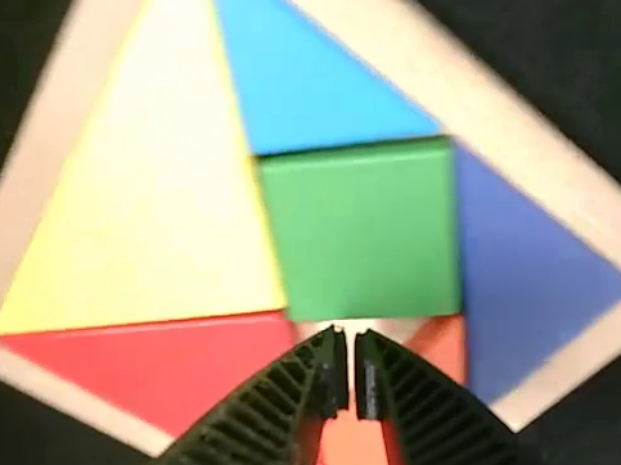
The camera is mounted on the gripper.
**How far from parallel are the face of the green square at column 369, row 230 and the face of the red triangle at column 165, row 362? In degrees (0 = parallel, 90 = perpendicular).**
2 degrees

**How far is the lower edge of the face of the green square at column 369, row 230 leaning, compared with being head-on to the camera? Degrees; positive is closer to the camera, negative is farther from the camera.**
-25

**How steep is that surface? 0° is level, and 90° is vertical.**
1 degree

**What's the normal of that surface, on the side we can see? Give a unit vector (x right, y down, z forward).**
(-0.17, 0.43, -0.89)

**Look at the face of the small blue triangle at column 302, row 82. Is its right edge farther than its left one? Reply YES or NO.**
NO

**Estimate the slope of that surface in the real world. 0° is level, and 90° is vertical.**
1 degree

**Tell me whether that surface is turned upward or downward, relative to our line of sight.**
downward

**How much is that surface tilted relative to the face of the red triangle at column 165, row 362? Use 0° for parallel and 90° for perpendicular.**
2 degrees

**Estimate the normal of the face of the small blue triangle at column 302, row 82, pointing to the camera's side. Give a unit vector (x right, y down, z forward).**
(-0.16, 0.44, -0.89)

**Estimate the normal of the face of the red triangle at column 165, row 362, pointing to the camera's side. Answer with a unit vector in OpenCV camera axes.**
(-0.18, 0.46, -0.87)

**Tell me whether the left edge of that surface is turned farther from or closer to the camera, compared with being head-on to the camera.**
farther from the camera

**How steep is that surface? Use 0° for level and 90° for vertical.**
2 degrees

